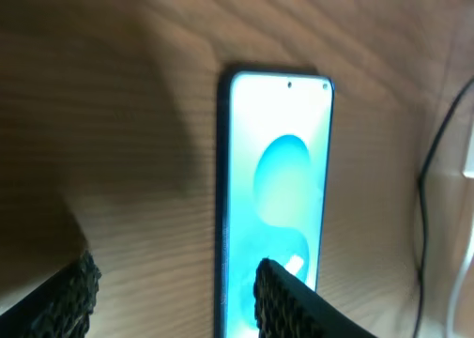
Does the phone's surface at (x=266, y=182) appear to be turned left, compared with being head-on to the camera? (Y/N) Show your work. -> Normal (right, down, forward): x=0.70, y=0.15, z=-0.70
Result: N
